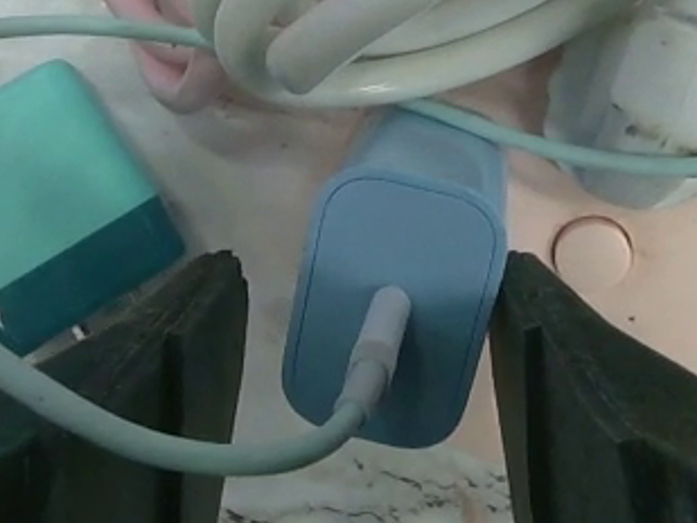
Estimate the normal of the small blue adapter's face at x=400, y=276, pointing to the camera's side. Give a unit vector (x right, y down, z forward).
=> (-0.10, 0.26, -0.96)
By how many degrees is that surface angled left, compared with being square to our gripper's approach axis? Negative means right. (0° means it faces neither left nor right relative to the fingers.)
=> 3
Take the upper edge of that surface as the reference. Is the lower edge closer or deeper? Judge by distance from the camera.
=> Deeper
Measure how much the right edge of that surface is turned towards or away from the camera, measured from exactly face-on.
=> Towards by 3 degrees
